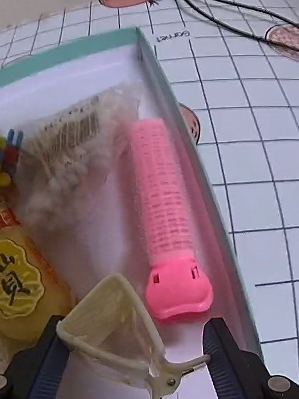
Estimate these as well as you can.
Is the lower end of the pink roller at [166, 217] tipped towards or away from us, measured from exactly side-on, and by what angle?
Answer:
towards us by 29°
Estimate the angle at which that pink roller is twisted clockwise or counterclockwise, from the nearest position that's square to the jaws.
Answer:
counterclockwise by 8°
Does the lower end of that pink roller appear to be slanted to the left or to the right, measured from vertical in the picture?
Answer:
to the right
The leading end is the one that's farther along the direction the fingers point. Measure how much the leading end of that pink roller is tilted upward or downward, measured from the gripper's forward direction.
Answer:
upward by 52°
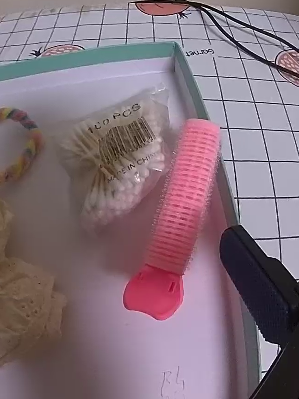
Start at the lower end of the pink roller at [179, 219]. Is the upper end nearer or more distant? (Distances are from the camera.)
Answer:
more distant
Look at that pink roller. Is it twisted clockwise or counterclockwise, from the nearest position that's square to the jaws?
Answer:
clockwise
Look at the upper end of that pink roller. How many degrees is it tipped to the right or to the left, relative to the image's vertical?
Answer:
to the right by 17°
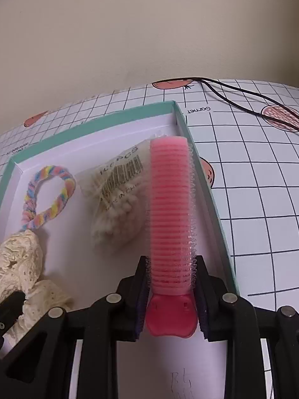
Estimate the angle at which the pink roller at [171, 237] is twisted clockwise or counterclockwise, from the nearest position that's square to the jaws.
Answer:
counterclockwise by 1°
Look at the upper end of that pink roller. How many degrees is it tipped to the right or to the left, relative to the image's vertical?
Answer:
to the left by 1°
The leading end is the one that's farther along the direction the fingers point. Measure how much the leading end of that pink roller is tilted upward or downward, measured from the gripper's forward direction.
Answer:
upward by 70°
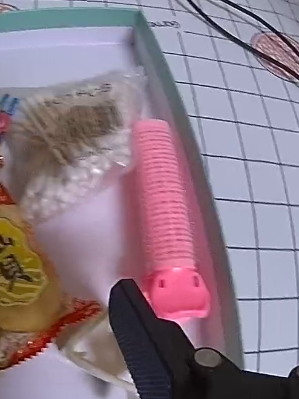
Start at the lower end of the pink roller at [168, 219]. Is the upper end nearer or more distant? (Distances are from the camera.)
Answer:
more distant
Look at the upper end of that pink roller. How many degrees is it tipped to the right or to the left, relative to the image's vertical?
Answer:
to the left by 8°
